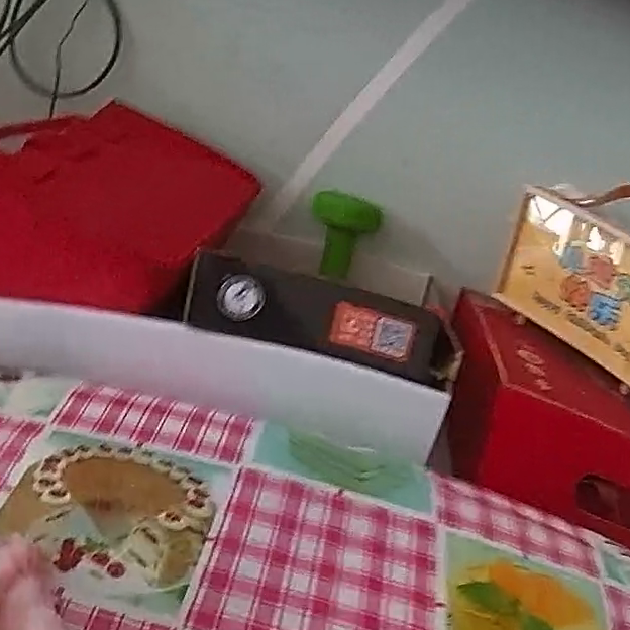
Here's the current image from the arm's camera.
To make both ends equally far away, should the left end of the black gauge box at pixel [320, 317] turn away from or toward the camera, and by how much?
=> Turn it away from the camera by 7 degrees
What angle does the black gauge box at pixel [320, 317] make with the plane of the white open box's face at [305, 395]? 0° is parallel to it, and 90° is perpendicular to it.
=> 7 degrees
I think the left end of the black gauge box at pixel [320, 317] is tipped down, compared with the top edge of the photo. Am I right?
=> Nope
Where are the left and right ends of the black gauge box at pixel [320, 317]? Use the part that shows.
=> [188, 285] and [448, 359]
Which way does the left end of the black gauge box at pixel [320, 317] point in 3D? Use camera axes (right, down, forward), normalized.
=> (-0.96, -0.25, -0.11)
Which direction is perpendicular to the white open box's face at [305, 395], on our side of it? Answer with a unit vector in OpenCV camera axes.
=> (-0.05, 0.14, -0.99)
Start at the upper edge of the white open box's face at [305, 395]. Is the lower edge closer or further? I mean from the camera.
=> Further
